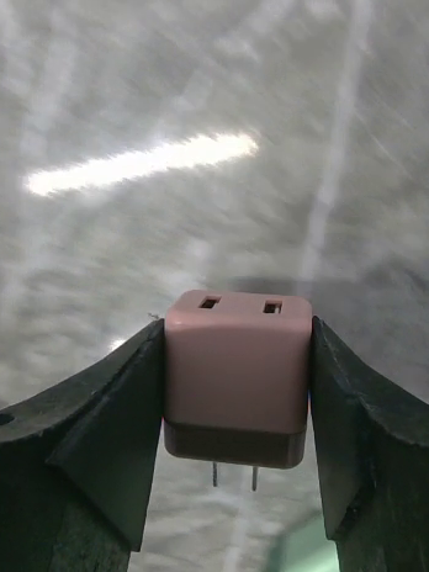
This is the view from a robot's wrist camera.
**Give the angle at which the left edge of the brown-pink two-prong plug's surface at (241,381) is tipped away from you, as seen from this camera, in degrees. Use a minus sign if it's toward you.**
7

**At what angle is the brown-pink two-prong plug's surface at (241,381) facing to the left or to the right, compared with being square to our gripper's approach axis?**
left by 6°

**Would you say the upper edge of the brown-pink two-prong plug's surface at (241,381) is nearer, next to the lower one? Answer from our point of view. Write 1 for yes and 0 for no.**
1

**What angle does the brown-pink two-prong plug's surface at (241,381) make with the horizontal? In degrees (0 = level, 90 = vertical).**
7°

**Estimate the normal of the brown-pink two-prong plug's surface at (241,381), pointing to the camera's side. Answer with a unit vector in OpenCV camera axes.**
x=-0.17, y=0.21, z=-0.96

